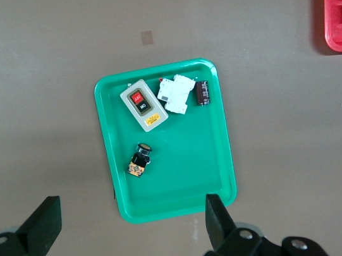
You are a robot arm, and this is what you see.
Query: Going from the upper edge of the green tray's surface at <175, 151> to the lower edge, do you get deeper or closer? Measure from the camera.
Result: Deeper
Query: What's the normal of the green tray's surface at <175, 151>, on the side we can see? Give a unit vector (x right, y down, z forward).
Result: (0.09, 0.19, -0.98)
